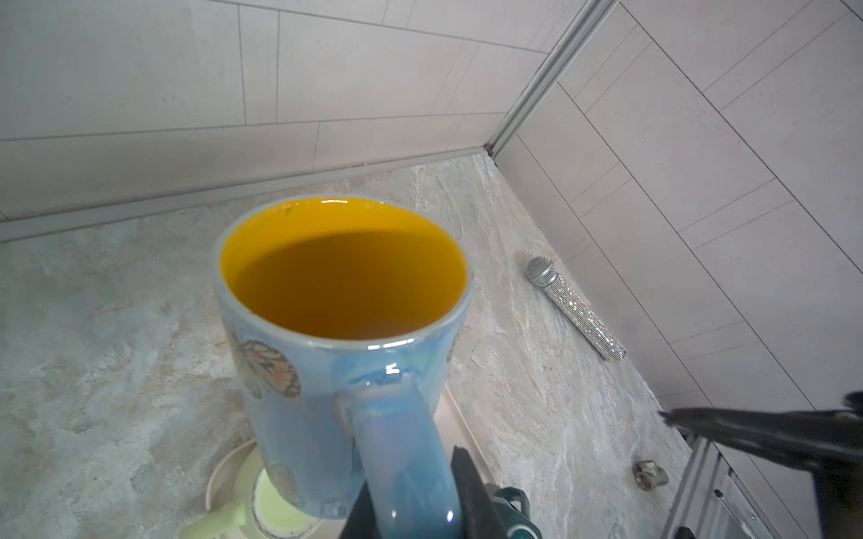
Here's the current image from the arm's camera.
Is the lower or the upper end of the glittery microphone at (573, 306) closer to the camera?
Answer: the upper end
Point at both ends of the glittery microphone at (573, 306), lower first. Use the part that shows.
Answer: (620, 360) and (531, 259)
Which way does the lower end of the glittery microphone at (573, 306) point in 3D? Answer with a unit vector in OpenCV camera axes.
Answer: (0.70, 0.71, 0.07)
